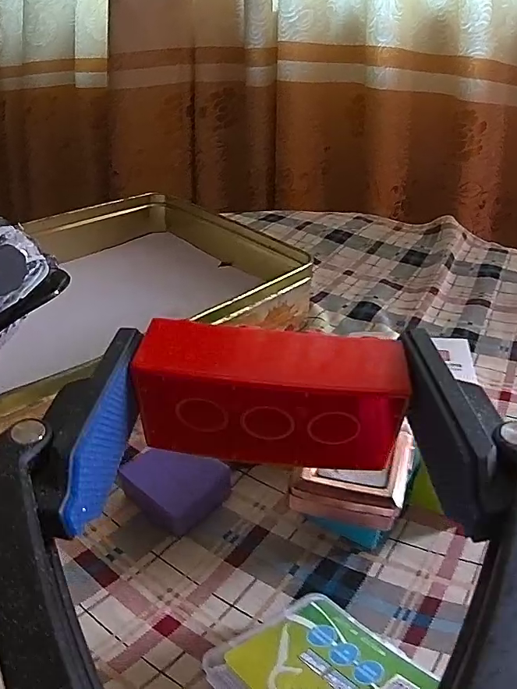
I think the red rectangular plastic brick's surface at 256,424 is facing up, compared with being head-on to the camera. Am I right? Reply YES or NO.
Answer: NO
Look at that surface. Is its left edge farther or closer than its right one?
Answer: Farther
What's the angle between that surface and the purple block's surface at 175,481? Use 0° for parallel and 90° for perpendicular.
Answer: 89°
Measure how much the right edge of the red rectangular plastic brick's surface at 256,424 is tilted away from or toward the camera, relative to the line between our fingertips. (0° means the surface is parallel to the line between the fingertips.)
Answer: Toward by 8°
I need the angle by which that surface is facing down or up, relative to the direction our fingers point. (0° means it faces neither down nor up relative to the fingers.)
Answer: Down by 5°
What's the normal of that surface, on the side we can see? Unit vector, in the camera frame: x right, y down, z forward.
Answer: x=-0.15, y=0.57, z=-0.81
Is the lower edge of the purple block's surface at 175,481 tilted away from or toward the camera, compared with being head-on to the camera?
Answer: Toward
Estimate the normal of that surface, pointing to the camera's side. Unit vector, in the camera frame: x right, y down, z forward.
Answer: x=0.03, y=-0.80, z=-0.60
